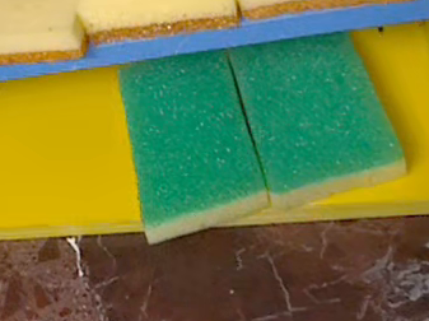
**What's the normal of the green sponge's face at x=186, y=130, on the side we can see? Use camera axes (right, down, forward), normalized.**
x=-0.23, y=-0.58, z=-0.78

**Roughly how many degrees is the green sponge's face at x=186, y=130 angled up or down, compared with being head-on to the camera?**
39 deg up

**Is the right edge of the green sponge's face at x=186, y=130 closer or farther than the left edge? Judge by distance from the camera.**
closer

